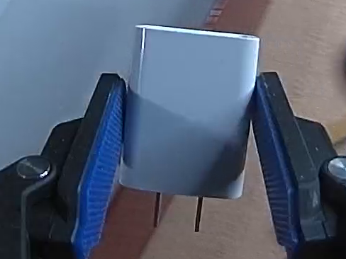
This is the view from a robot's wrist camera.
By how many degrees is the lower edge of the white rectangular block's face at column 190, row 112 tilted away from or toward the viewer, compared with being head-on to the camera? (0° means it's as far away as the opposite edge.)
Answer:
7° away from the viewer.
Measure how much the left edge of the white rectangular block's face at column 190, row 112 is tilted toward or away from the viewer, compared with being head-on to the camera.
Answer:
2° away from the viewer.
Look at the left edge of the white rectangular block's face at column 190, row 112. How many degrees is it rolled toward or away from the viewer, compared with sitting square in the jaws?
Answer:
3° away from the viewer.
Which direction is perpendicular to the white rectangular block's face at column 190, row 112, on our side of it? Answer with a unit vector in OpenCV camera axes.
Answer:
(-0.08, 0.15, -0.99)
